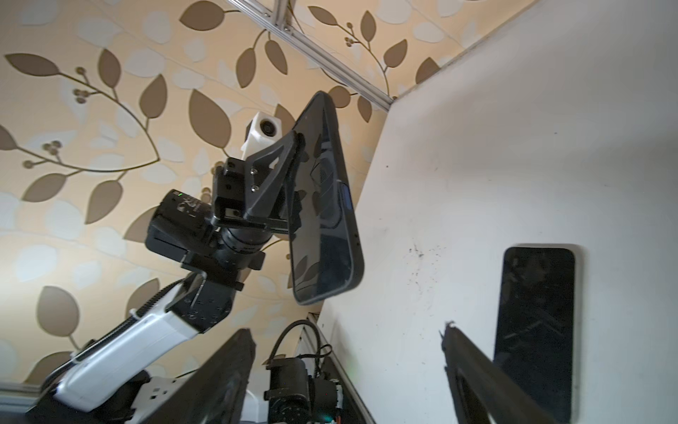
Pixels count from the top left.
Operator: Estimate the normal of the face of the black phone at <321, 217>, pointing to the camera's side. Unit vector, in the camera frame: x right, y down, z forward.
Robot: x=-0.79, y=-0.13, z=-0.60
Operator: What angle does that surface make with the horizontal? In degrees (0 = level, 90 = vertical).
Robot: 21 degrees
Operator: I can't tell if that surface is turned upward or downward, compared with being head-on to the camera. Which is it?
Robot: Up
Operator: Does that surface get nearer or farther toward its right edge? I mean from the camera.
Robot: Nearer
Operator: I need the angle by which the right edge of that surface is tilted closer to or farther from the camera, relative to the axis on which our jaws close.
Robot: 51 degrees closer
